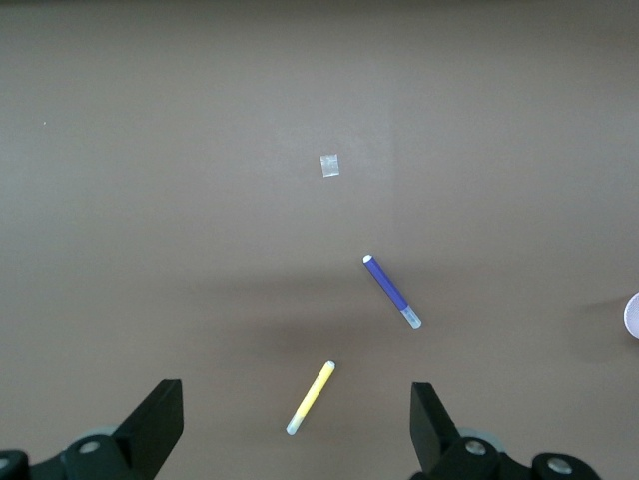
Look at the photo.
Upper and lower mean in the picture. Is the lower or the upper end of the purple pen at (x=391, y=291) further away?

lower

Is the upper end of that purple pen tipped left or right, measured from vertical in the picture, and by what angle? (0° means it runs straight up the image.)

37° left

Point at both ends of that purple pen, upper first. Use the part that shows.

(x=364, y=256) and (x=419, y=327)

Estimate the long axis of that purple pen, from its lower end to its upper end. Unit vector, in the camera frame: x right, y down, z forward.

[-0.61, -0.79, -0.08]

